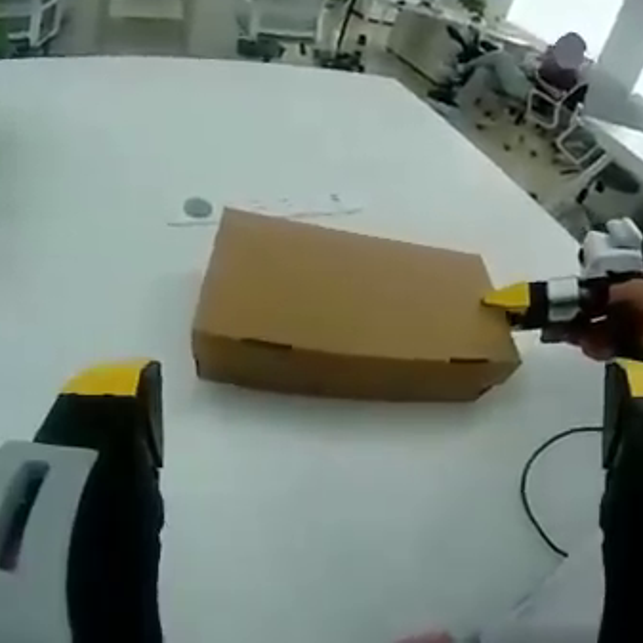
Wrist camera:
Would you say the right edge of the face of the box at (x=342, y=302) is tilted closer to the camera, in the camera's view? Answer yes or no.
No

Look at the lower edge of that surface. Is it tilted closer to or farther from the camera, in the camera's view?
Closer

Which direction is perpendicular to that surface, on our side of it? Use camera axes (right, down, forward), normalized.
[0.22, -0.58, -0.79]

